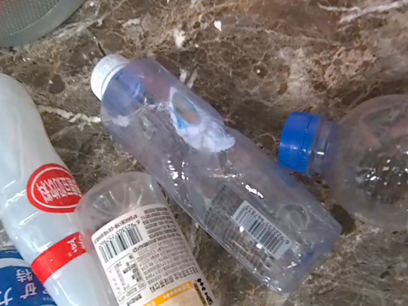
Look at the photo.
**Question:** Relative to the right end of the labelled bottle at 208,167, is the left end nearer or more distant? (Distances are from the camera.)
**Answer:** more distant

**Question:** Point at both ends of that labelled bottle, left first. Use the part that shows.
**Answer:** 99,61 and 315,270

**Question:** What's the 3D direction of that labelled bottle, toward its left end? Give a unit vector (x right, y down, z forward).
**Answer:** (-0.67, -0.59, 0.45)

